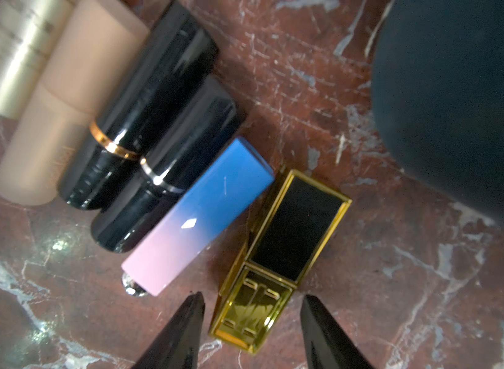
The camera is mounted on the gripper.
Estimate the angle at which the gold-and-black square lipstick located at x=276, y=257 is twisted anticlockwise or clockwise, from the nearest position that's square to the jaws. clockwise by 25°
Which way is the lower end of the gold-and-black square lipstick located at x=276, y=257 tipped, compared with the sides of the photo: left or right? left
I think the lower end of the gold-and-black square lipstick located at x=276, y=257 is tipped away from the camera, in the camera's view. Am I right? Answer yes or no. yes
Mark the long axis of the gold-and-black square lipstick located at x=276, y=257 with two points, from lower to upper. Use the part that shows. x=226, y=349 and x=318, y=179
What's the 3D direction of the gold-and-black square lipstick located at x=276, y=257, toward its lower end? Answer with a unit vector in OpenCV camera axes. x=-0.42, y=0.87, z=0.26
